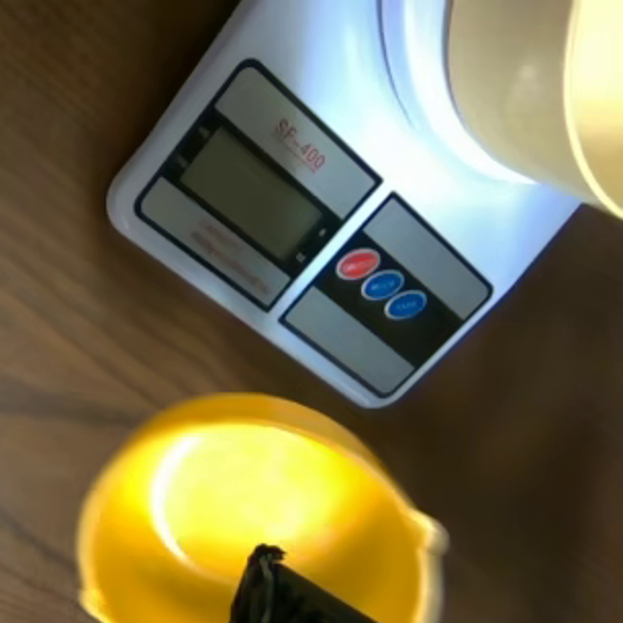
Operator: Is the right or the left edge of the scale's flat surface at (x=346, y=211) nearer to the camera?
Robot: The left edge.
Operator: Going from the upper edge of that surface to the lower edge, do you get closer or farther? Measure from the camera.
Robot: Farther.
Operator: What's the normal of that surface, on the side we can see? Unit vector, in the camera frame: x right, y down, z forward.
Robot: x=0.54, y=0.39, z=-0.74
